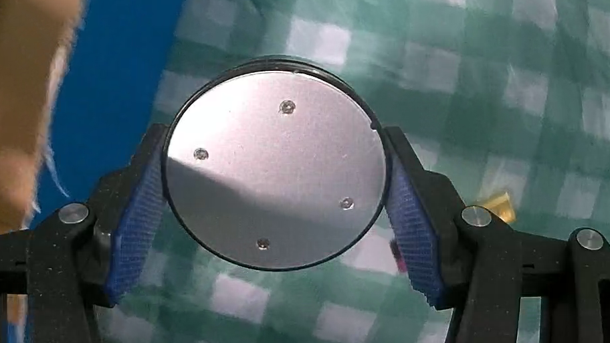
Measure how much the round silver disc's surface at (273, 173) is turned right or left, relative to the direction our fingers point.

3° left

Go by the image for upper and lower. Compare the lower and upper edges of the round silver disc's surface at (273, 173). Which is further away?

lower

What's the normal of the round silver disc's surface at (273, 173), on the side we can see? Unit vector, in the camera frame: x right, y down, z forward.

(0.03, 0.31, -0.95)

